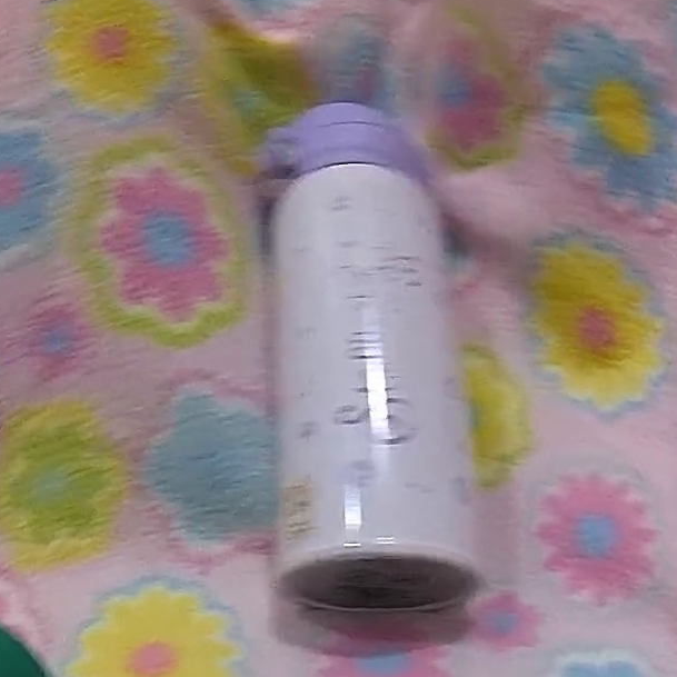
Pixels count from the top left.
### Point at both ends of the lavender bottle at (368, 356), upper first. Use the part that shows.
(328, 103) and (392, 615)

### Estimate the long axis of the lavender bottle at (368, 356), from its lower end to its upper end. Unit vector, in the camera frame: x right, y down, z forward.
x=-0.07, y=-0.81, z=0.58

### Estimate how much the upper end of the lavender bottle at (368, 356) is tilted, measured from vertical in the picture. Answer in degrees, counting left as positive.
7

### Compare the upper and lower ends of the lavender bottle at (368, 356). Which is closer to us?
lower

